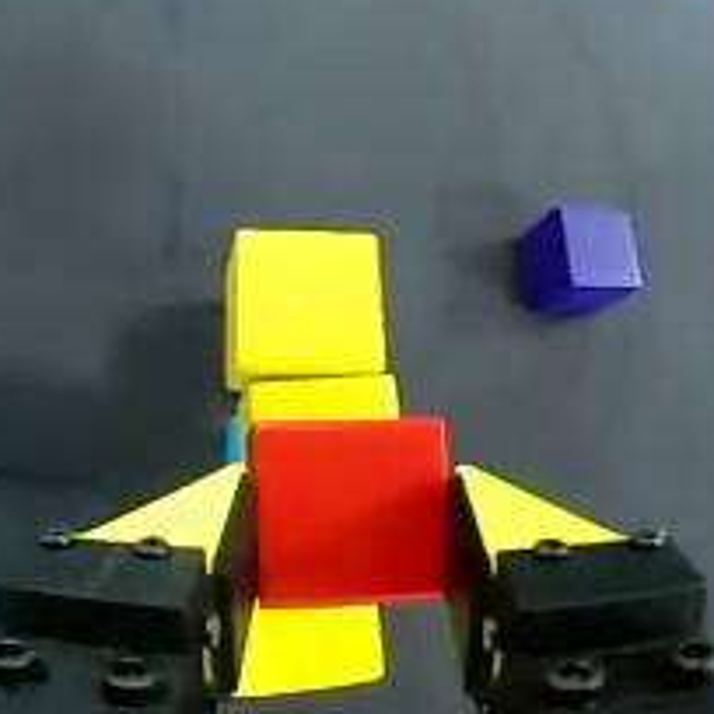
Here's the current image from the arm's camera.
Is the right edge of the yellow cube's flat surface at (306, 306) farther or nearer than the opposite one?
farther
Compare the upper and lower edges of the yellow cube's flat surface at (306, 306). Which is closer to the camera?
lower
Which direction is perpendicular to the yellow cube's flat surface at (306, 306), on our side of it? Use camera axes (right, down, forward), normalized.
(0.26, -0.19, -0.95)
